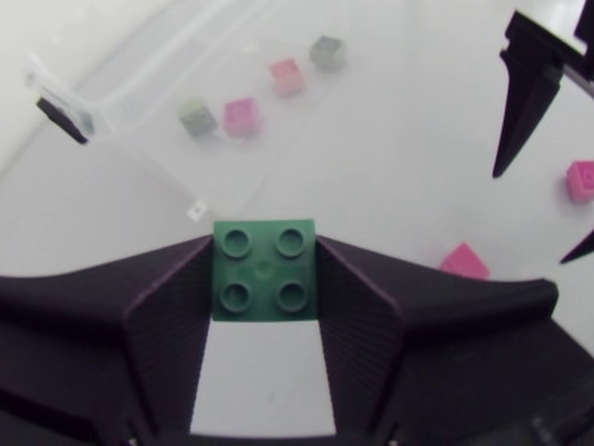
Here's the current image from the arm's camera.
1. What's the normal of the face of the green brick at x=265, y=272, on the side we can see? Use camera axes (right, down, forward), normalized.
[0.05, -0.19, -0.98]
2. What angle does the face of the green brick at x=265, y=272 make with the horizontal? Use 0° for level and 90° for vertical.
18°
